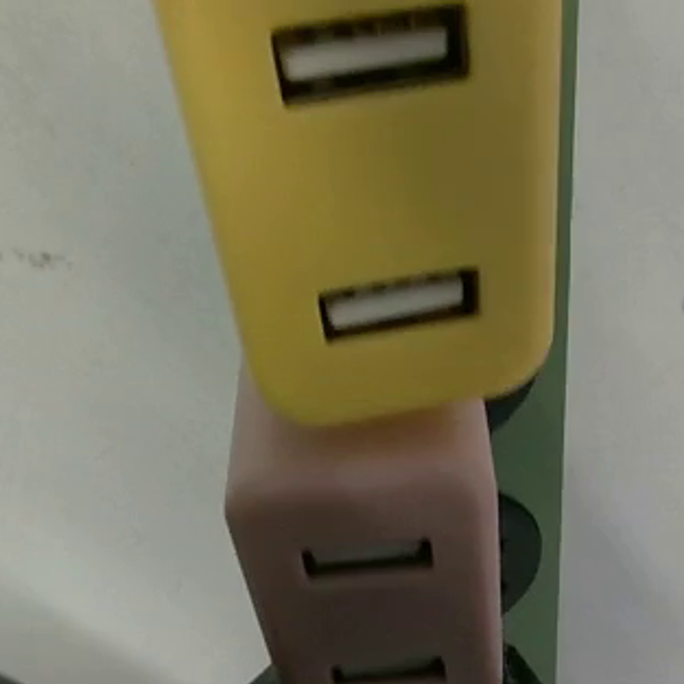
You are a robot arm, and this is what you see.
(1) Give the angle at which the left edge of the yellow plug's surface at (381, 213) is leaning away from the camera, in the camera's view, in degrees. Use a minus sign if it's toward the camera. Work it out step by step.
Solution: Normal (right, down, forward): x=0.07, y=0.55, z=-0.83
Result: -7
